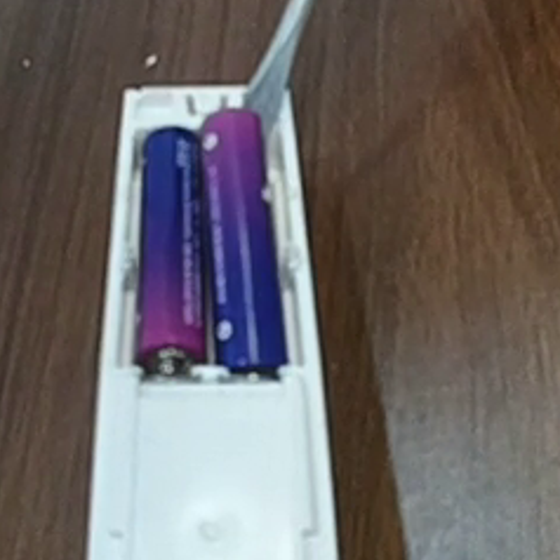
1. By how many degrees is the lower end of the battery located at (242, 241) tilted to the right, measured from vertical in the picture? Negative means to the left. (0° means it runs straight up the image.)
5
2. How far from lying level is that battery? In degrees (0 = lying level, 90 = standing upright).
3 deg
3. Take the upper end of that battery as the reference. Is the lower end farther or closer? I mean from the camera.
closer
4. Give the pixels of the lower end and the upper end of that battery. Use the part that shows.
(254, 374) and (230, 109)
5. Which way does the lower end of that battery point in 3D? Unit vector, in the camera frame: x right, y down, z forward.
x=0.10, y=0.84, z=-0.54
